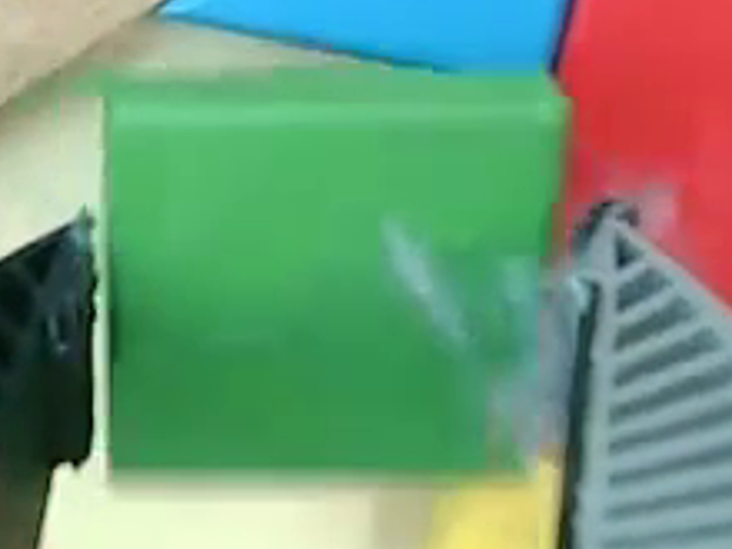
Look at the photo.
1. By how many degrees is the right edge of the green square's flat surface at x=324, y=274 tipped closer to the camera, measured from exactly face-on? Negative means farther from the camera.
-2
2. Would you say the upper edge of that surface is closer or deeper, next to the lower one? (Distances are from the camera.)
Closer
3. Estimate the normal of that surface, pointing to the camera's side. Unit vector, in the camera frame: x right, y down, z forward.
x=0.06, y=0.41, z=-0.91
